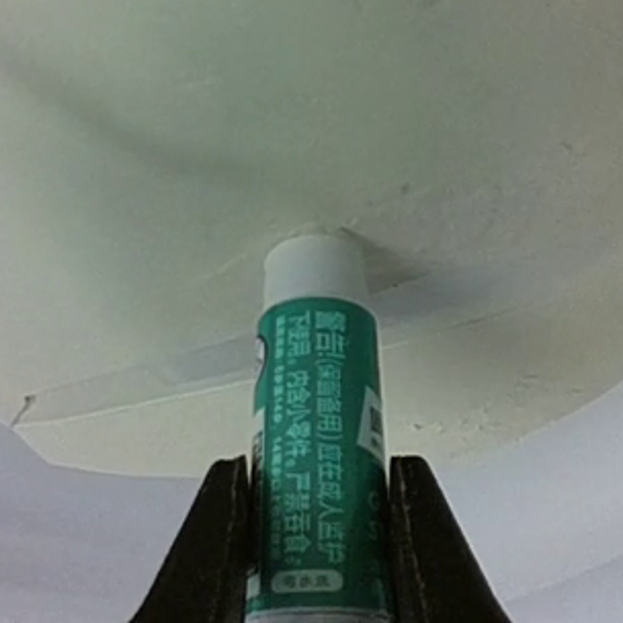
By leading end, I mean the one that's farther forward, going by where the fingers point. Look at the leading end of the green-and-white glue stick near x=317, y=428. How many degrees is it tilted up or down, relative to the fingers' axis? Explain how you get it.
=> Ends: upper x=310, y=234; lower x=326, y=622
Axis, lower to upper (right, down, forward): x=-0.03, y=-0.82, z=0.57
Fingers: x=0.01, y=-0.65, z=0.76
Result: Up by 14 degrees.
